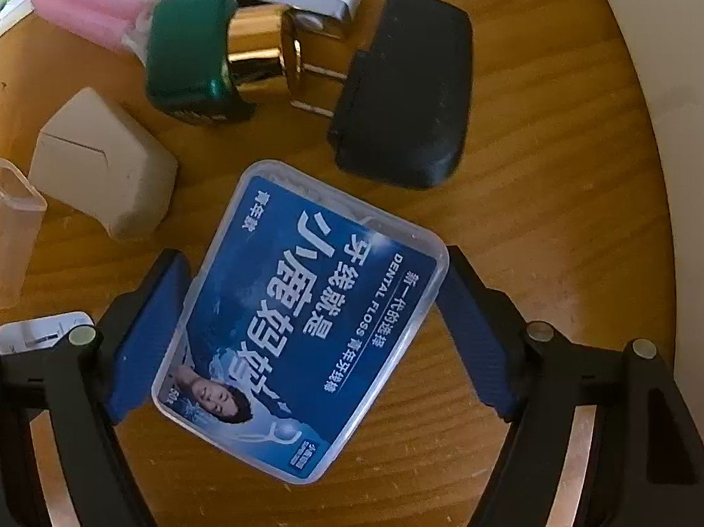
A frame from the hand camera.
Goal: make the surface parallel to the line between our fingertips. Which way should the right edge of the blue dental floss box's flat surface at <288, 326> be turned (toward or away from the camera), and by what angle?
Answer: Turn it 9° away from the camera.
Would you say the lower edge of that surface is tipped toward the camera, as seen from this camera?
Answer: No.
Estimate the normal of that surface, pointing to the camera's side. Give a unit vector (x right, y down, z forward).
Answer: (-0.06, 0.14, -0.99)
